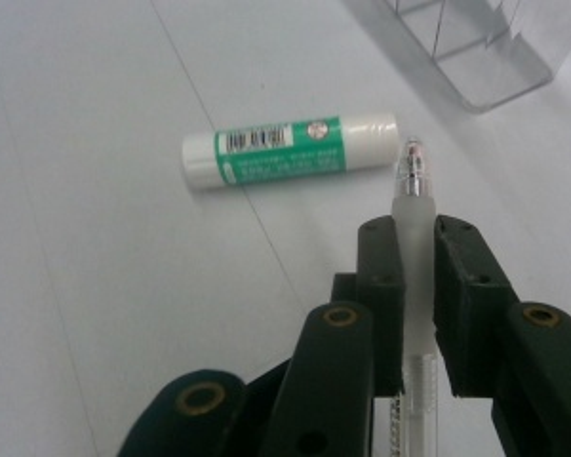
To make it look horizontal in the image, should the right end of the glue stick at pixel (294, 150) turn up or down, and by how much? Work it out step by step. Ends: right (397, 136); left (183, 165)
Result: turn it 8° down
